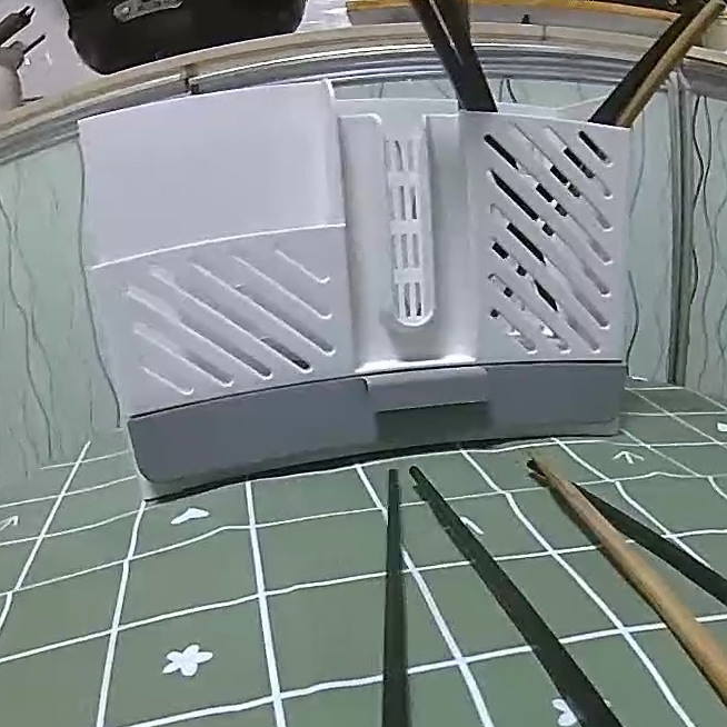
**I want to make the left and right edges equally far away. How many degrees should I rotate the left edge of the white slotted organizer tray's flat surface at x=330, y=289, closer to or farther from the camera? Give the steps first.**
Normal (right, down, forward): (0.21, 0.20, -0.96)
Result: Turn it 9° farther from the camera.

